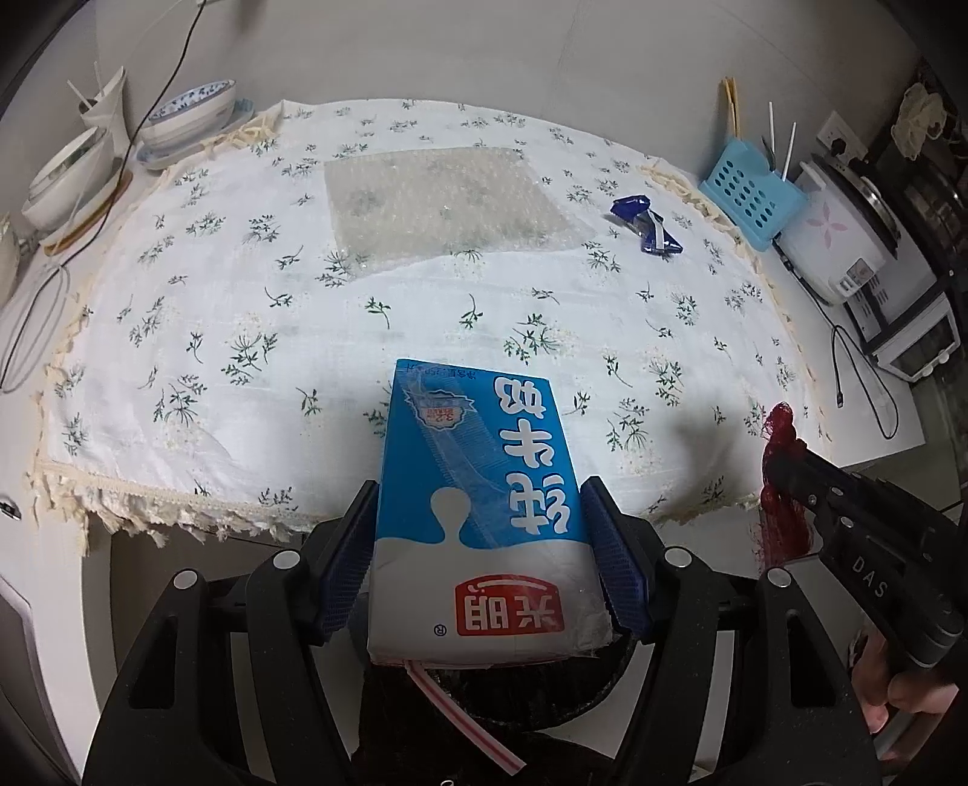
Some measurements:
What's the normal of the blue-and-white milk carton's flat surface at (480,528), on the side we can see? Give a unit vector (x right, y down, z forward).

[0.21, -0.67, -0.72]

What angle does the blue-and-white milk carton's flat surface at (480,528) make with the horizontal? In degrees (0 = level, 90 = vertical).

17°

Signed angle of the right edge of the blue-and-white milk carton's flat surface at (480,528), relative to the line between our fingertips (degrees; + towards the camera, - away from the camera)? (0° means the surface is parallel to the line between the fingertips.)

-11

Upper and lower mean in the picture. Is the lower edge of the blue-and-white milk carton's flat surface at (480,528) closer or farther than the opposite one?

Closer

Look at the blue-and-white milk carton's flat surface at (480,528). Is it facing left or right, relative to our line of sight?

Right

